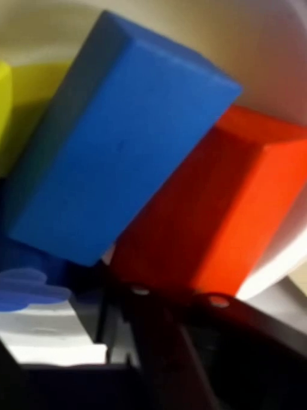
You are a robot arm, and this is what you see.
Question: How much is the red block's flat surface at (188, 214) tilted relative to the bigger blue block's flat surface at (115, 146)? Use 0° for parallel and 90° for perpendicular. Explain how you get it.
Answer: Normal (right, down, forward): x=-0.59, y=-0.01, z=-0.81
Other normal: x=0.26, y=0.59, z=-0.76
Result: 63°

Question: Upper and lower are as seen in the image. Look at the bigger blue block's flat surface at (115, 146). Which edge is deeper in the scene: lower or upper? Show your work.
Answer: Normal (right, down, forward): x=0.26, y=0.59, z=-0.76
Result: Lower

